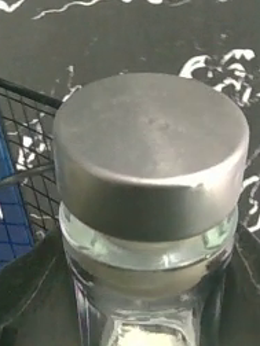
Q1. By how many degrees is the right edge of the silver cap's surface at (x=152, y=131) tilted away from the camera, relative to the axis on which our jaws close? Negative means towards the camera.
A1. 4

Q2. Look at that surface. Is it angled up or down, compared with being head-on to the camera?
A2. up

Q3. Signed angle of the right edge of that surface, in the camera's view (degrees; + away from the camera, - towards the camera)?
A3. 6

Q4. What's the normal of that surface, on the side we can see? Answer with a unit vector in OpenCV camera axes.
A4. (0.04, -0.72, -0.69)

